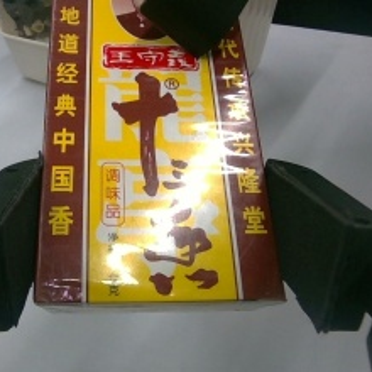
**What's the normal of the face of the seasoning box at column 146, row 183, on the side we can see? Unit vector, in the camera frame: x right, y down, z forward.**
x=0.23, y=-0.37, z=-0.90

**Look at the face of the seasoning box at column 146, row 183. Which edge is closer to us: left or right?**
Left.

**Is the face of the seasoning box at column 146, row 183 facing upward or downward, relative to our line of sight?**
Up.

